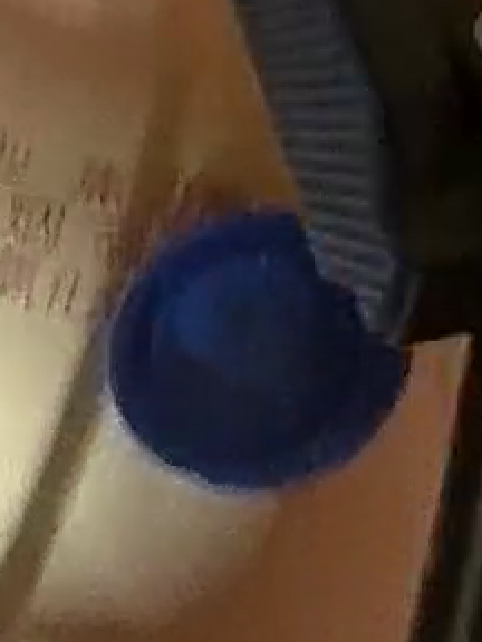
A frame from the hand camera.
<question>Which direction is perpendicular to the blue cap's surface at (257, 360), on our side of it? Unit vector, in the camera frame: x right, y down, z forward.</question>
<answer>(0.04, 0.08, -1.00)</answer>
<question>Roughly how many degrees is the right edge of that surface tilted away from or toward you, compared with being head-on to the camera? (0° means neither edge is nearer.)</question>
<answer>away by 3 deg</answer>
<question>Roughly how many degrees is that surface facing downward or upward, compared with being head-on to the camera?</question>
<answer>down by 7 deg</answer>
